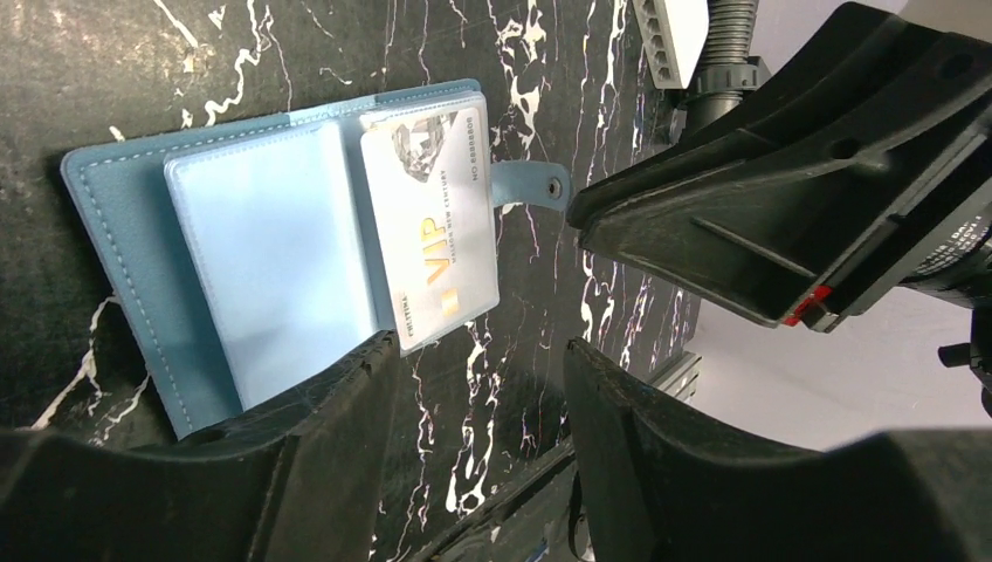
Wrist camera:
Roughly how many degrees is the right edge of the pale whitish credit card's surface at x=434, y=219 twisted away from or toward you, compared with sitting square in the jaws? 47° away.
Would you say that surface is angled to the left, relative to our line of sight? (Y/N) N
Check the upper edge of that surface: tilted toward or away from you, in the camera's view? Toward.
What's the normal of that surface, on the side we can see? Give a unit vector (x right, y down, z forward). [0.74, 0.26, -0.62]
